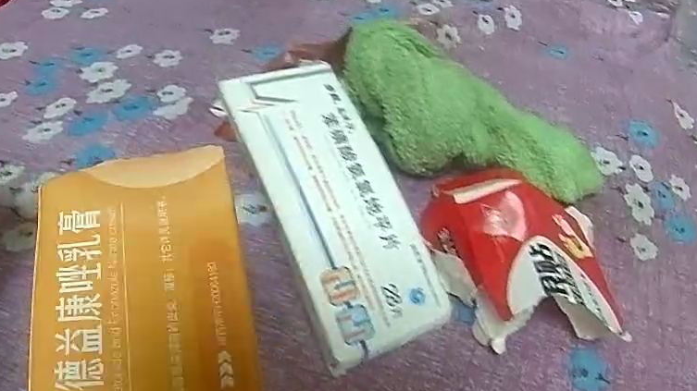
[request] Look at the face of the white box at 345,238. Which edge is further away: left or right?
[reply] The right edge
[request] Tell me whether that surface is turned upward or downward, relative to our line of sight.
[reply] Upward
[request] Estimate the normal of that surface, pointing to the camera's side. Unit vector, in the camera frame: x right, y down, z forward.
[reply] (0.36, -0.37, -0.86)
